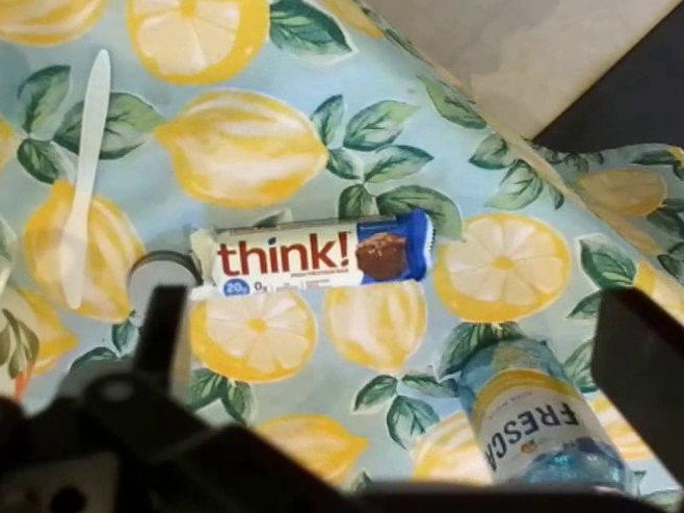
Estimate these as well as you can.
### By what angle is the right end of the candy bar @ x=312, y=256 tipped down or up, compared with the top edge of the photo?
Up by 5°.

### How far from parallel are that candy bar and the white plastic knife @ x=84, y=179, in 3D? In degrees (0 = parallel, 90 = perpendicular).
71°.

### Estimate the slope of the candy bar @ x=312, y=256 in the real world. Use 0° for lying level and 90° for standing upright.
1°.

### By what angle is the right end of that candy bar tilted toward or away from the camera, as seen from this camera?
Away from the camera by 1°.

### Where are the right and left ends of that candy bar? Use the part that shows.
x=434, y=245 and x=193, y=266

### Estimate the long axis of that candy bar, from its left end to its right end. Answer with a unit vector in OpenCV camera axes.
(0.99, -0.09, 0.06)

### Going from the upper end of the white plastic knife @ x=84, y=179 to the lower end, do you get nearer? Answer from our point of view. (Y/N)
N

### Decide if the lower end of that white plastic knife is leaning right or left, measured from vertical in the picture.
Left.

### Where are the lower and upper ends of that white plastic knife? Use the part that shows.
x=65, y=307 and x=103, y=49

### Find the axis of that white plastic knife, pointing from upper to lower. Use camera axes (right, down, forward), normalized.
(-0.27, 0.87, 0.41)

